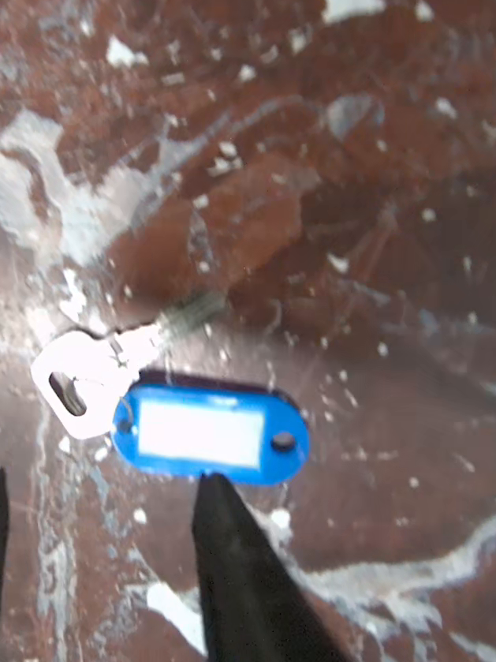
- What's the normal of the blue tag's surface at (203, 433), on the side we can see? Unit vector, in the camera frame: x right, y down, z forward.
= (0.10, 0.37, -0.92)
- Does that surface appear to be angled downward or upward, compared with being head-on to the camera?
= down
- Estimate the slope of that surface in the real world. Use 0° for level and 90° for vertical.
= 3 degrees
